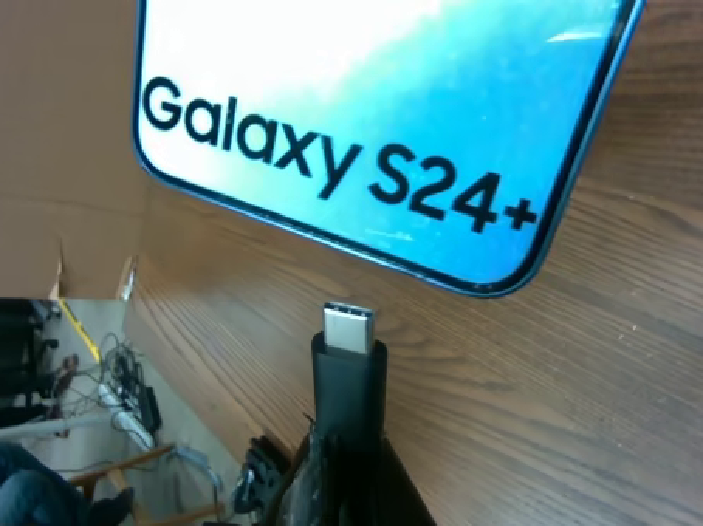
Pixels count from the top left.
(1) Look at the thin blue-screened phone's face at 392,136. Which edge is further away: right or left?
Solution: left
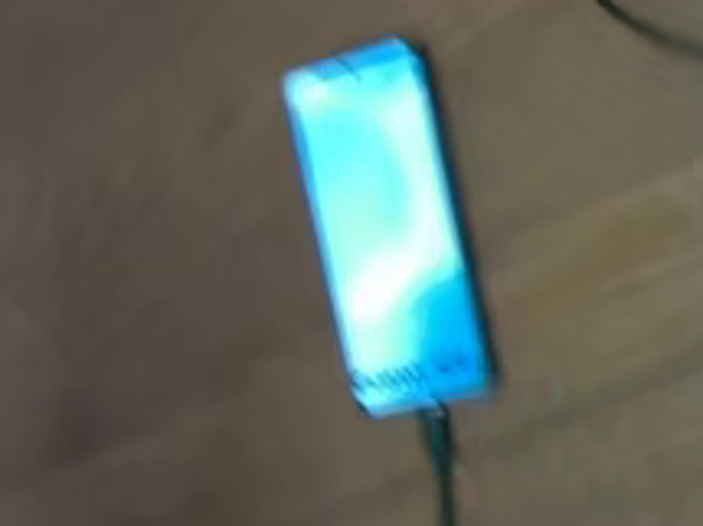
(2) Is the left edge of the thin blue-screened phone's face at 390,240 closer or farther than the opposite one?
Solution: farther
